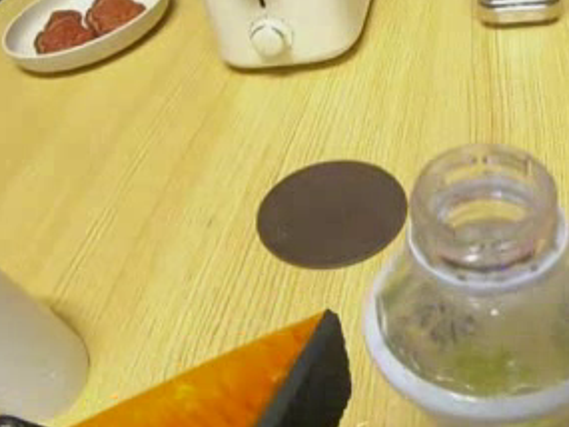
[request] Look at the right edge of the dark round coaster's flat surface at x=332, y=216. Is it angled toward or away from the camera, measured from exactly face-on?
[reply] Toward
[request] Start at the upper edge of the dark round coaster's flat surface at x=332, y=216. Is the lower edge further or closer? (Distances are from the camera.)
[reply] Closer
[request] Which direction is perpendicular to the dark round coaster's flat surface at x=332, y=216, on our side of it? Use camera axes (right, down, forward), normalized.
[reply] (-0.22, -0.68, -0.70)
